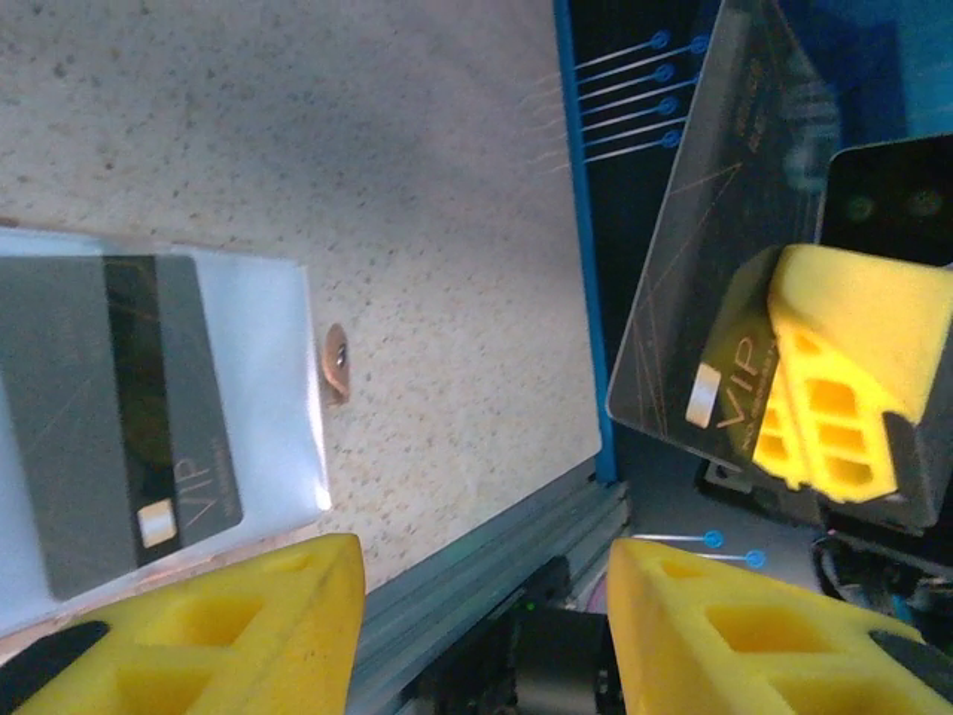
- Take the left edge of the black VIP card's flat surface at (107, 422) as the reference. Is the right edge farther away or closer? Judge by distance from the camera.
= Farther away.
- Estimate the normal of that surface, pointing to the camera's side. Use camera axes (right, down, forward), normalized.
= x=0.83, y=-0.08, z=-0.55
